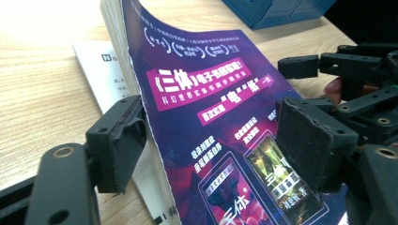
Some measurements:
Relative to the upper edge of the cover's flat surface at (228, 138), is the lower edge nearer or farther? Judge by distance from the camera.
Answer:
Nearer.
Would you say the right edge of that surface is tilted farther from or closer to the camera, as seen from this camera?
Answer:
Farther from the camera.
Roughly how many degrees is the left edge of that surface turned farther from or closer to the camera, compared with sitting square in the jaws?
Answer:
Closer to the camera by 23°.
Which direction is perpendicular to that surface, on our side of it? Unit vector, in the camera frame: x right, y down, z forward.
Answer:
[0.39, -0.53, -0.75]
